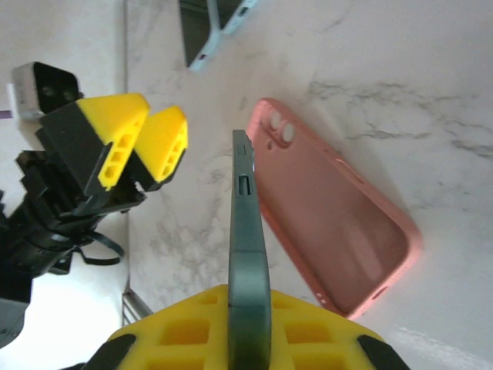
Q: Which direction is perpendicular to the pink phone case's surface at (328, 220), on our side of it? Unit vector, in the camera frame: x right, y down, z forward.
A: x=-0.84, y=0.00, z=-0.55
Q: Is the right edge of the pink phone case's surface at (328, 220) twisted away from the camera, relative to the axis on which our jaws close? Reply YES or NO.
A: NO
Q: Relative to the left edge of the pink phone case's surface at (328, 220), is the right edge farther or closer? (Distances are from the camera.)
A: Closer.
